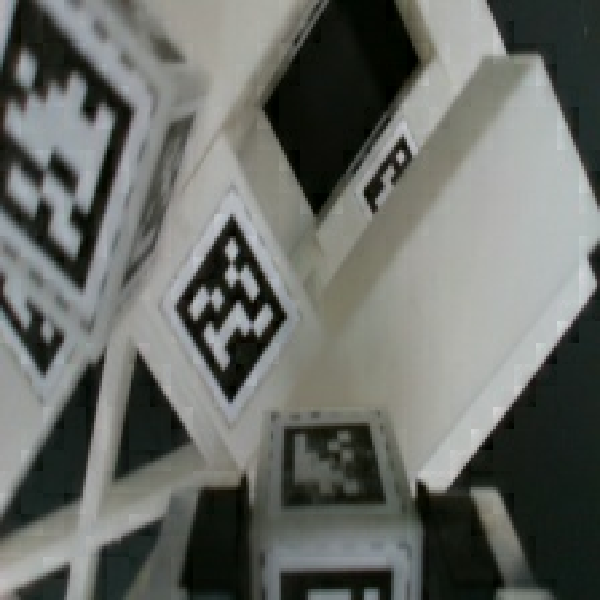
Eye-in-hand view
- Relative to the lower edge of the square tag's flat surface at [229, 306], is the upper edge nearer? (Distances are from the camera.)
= yes
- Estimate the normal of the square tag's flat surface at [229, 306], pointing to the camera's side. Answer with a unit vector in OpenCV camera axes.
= x=0.00, y=0.28, z=-0.96
